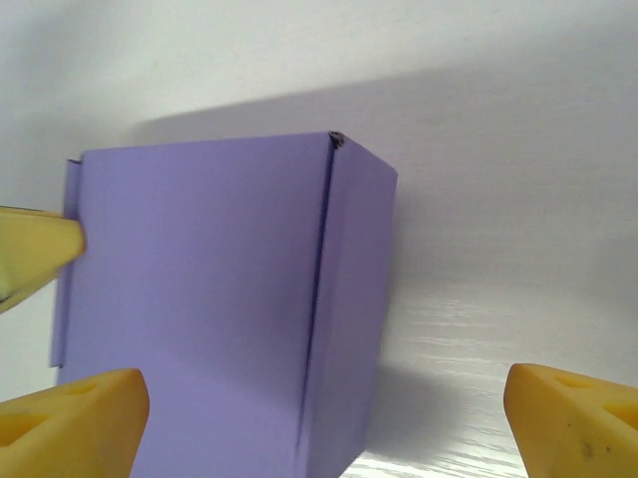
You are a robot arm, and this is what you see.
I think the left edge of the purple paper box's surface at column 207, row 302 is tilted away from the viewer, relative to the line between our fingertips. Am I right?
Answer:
yep
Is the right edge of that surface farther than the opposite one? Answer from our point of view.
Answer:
nope
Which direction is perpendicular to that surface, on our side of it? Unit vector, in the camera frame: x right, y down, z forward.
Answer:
x=-0.53, y=-0.02, z=-0.85
